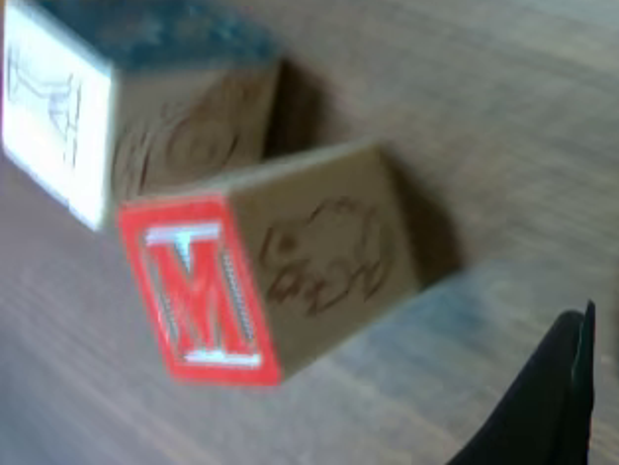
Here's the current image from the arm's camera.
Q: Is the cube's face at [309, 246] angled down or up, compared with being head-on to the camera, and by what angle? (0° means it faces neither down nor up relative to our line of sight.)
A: 4° up
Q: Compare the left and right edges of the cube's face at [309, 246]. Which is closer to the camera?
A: the left edge
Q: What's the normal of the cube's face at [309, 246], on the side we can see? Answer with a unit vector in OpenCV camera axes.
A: (0.64, -0.07, -0.77)
